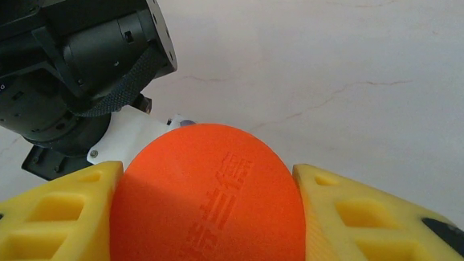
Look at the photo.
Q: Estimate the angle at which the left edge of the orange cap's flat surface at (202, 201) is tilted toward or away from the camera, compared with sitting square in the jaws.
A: 2° toward the camera
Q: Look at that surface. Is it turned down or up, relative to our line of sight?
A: up
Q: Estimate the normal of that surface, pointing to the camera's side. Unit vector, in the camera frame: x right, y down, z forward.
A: (0.11, -0.35, -0.93)
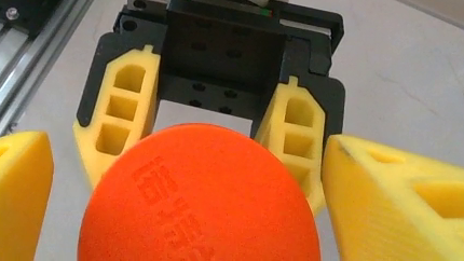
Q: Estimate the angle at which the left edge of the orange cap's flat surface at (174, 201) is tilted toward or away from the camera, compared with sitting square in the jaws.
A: 3° away from the camera
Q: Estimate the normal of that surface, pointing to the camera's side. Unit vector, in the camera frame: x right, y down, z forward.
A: (0.05, -0.08, -1.00)
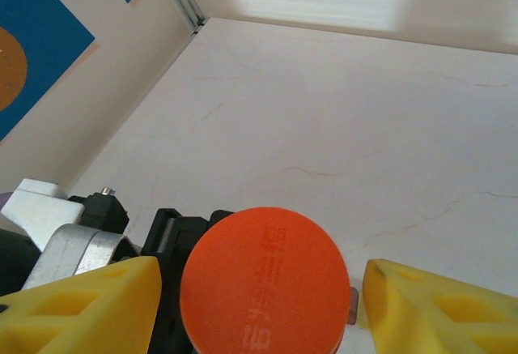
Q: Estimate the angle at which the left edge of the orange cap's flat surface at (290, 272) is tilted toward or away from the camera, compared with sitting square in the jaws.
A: 8° away from the camera
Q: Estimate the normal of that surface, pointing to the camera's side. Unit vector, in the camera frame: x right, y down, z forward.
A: (-0.13, -0.42, -0.90)
